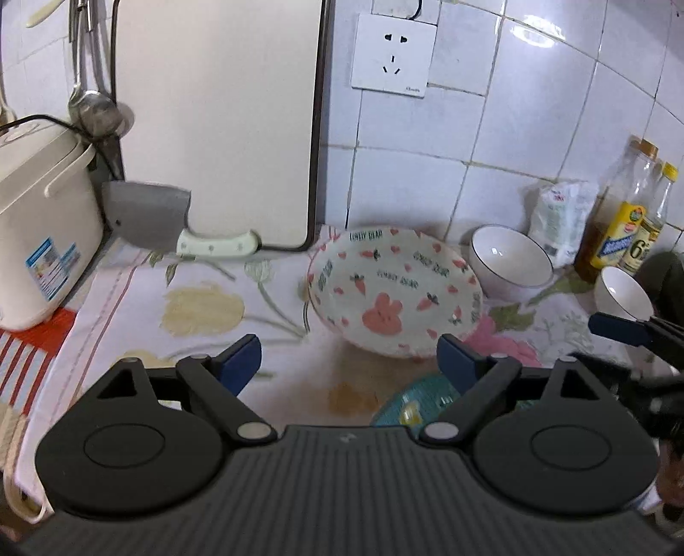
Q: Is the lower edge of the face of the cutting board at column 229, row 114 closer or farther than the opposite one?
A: farther
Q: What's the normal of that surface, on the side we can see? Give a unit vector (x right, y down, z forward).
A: (-0.04, 0.60, -0.80)
